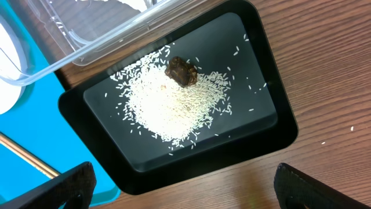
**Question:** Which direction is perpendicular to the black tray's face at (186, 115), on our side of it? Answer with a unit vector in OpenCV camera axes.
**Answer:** x=-0.10, y=0.38, z=-0.92

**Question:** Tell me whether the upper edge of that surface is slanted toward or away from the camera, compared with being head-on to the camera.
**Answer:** Toward.

